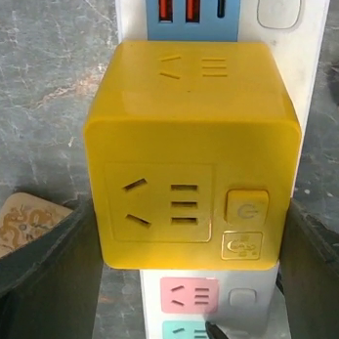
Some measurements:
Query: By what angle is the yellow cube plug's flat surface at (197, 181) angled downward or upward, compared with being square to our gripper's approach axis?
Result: Up by 19°.
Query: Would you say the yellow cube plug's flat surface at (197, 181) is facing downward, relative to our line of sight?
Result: Yes.
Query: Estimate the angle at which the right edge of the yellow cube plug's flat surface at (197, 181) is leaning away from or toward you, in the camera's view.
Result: 0°.
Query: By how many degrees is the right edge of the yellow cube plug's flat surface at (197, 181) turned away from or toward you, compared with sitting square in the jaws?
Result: 0°.
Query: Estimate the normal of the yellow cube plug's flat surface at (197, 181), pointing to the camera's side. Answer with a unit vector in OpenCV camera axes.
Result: x=-0.06, y=0.55, z=-0.83
